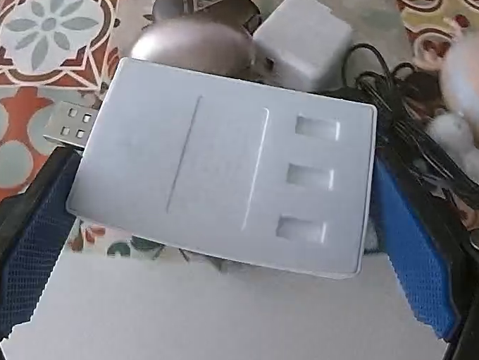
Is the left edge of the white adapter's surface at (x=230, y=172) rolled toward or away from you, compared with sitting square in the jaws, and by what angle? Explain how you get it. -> Normal (right, down, forward): (0.02, -0.26, -0.97)
Line between the fingertips: (1.00, 0.00, 0.05)
Result: away from me by 2°
